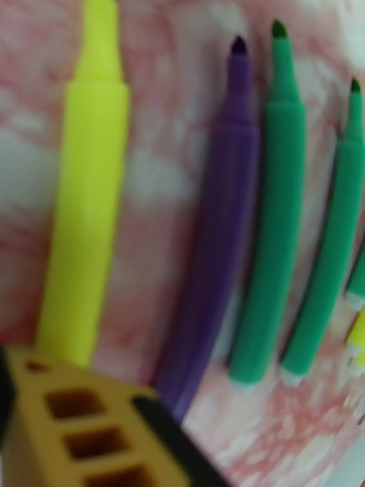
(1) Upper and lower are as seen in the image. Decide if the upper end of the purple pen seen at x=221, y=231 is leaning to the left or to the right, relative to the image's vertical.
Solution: To the right.
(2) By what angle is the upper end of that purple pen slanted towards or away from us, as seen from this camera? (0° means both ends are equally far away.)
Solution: Towards us by 7 degrees.
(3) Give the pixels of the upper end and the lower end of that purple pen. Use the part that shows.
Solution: x=241, y=36 and x=158, y=417
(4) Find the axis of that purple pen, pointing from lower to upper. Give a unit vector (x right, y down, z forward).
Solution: (0.21, -0.97, -0.14)
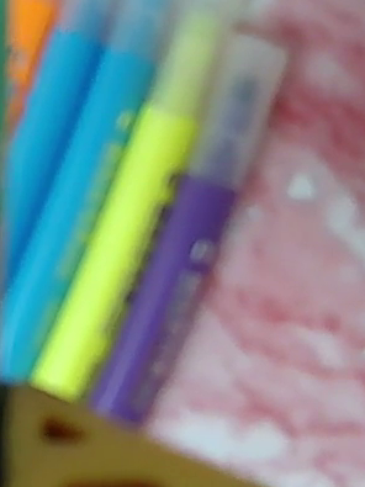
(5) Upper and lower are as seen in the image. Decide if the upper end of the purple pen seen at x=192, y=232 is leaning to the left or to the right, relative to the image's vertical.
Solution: To the right.
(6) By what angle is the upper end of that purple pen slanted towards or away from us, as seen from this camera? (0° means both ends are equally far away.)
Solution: Towards us by 3 degrees.
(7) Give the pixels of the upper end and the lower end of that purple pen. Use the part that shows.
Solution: x=259, y=39 and x=112, y=418
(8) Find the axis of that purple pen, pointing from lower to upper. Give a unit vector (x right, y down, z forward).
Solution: (0.35, -0.93, -0.07)
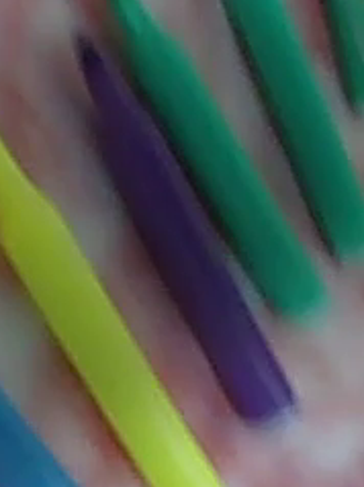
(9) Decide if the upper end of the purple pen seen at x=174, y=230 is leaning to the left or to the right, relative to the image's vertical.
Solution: To the left.
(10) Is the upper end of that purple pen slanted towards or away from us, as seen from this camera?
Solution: Towards us.
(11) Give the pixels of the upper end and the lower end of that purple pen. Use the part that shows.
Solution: x=81, y=37 and x=269, y=422
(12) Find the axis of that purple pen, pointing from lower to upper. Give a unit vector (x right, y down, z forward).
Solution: (-0.41, -0.85, -0.33)
